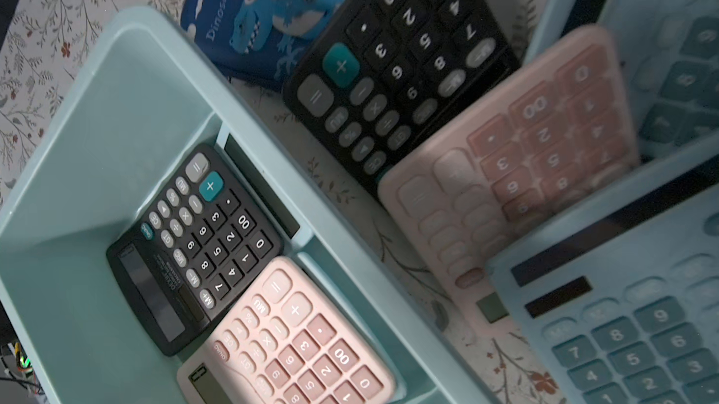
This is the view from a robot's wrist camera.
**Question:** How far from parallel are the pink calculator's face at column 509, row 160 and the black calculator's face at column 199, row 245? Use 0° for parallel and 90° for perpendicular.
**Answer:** 38°

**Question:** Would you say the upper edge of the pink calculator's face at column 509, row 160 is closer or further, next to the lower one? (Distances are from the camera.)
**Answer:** closer

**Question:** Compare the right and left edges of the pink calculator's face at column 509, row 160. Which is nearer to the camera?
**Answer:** the left edge

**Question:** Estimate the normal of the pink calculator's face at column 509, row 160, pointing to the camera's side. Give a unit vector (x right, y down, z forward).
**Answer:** [0.24, 0.43, -0.87]

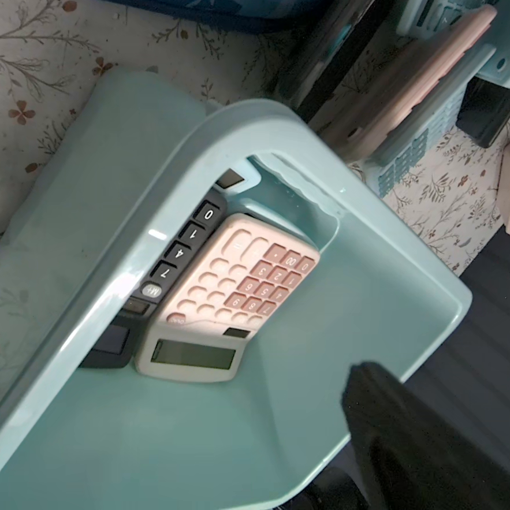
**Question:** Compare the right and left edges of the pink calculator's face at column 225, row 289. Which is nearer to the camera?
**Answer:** the left edge

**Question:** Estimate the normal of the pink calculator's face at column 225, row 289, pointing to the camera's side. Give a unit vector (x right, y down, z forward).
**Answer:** [0.51, 0.66, -0.55]

